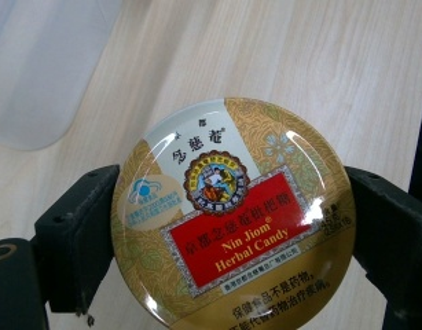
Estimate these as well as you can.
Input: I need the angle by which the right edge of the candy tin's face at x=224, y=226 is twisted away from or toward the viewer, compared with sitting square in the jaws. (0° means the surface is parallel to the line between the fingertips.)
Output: 2° away
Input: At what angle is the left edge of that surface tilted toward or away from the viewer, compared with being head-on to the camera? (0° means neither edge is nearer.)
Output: 6° toward
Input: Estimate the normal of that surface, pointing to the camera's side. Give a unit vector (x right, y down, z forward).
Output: (0.06, -0.08, -1.00)
